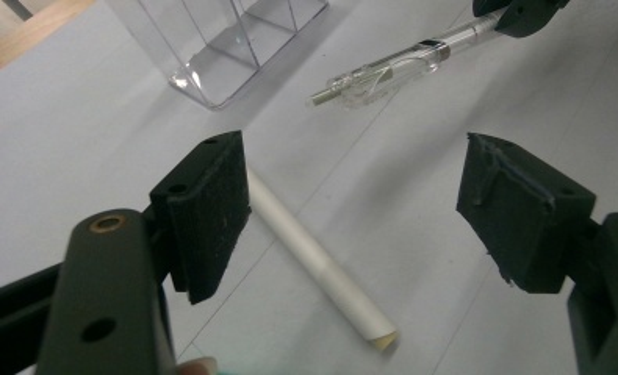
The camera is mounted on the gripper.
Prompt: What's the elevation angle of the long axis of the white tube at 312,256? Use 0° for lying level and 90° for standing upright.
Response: 1°

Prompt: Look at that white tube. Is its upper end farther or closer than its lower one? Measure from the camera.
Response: farther

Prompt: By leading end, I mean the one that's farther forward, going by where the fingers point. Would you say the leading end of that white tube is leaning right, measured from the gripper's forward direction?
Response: no

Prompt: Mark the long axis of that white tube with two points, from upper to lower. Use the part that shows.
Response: 239,174 and 390,344

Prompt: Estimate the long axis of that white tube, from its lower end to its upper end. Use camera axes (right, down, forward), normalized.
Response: (-0.62, -0.61, 0.49)

